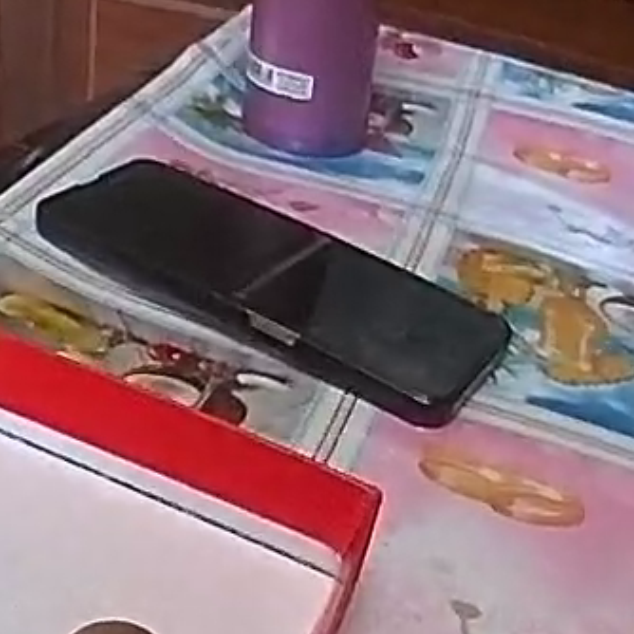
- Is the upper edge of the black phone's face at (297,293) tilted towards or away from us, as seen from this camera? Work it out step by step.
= Normal (right, down, forward): [0.22, -0.84, -0.50]
Result: away
